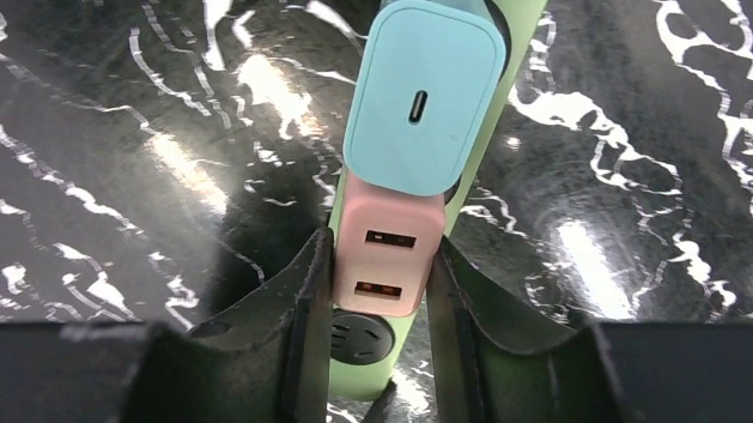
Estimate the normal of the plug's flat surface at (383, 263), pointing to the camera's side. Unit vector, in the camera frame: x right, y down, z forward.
(-0.08, 0.60, -0.80)
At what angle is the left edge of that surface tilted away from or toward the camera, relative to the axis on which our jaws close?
Away from the camera by 3°.
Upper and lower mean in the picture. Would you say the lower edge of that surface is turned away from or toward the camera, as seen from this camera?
Away from the camera.
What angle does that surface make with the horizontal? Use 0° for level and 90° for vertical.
1°.
